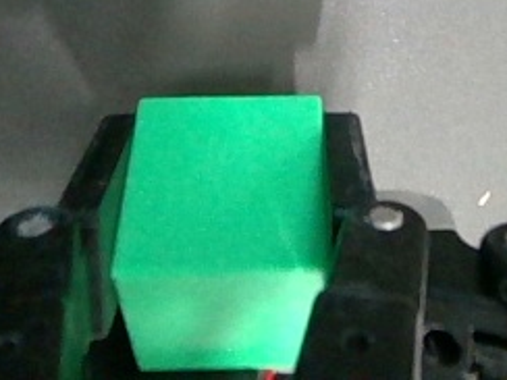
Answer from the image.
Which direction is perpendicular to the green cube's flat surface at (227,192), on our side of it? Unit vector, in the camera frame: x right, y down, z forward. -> (-0.02, -0.58, -0.81)
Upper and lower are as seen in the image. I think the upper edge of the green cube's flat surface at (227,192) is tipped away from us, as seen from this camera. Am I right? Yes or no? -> yes
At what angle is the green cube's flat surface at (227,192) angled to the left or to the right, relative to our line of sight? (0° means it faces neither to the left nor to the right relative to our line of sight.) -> left by 3 deg
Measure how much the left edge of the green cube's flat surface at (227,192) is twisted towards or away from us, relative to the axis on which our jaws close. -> towards by 1 deg
